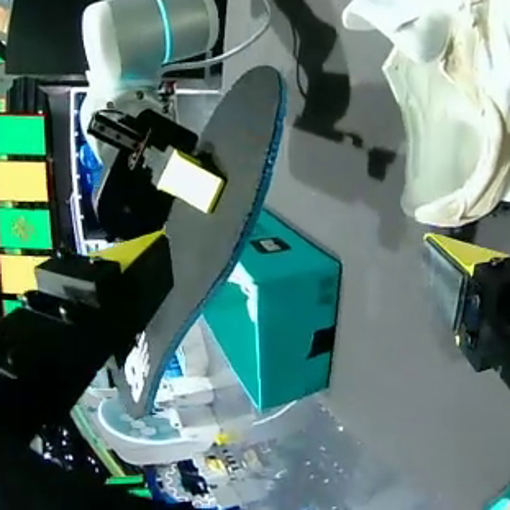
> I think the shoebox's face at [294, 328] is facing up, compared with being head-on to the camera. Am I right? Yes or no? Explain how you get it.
Normal (right, down, forward): (0.40, 0.39, -0.83)
Result: no
